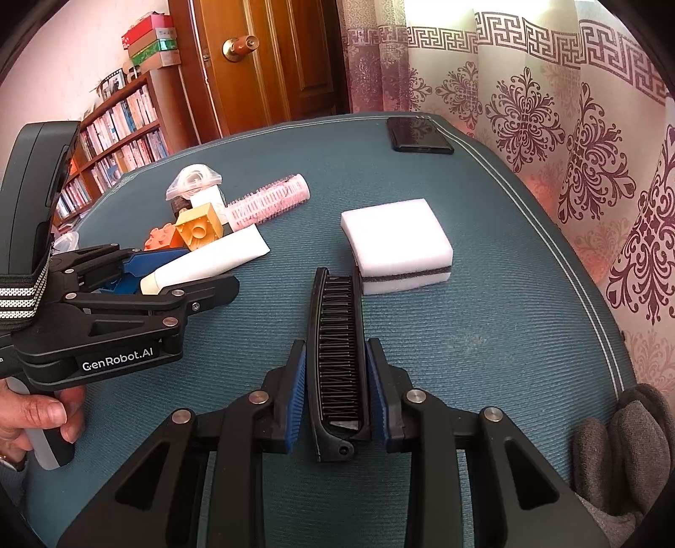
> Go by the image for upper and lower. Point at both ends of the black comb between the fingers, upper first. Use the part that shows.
(x=330, y=267) and (x=344, y=461)
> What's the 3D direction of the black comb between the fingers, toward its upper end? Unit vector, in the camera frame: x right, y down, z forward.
[-0.07, -0.75, 0.66]
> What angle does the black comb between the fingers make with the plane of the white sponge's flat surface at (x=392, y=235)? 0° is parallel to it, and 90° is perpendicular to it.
6 deg
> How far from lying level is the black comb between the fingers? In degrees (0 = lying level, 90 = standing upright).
1 deg
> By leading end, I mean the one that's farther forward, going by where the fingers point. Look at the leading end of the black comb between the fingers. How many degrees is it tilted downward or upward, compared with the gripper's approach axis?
Up by 35 deg
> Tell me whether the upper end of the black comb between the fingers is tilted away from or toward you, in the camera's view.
Away
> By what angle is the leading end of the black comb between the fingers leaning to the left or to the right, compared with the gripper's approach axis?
Left by 4 deg
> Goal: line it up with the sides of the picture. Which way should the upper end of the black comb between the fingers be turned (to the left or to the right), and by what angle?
Turn it right by 4 deg
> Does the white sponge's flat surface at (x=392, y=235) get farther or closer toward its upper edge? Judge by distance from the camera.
Farther
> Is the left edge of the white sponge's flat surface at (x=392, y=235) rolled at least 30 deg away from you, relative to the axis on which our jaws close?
No
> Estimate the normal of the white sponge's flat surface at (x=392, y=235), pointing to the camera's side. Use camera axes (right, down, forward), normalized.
[-0.22, -0.55, -0.80]
